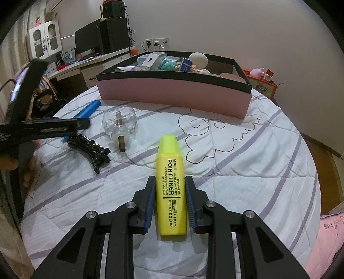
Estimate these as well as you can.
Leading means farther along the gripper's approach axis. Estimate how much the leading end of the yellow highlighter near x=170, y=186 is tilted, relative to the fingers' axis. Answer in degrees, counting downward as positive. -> -37
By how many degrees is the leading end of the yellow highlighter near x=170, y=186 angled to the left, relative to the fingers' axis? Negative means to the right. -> 3
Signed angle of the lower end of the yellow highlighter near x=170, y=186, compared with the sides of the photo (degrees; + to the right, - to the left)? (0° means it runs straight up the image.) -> 3
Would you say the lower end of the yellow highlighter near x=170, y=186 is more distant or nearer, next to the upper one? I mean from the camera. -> Nearer
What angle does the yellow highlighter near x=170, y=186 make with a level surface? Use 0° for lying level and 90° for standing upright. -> 3°
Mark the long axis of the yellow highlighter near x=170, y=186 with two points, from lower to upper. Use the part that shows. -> x=173, y=237 and x=168, y=134
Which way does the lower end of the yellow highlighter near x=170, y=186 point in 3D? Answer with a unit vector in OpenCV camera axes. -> (0.05, 0.74, -0.67)
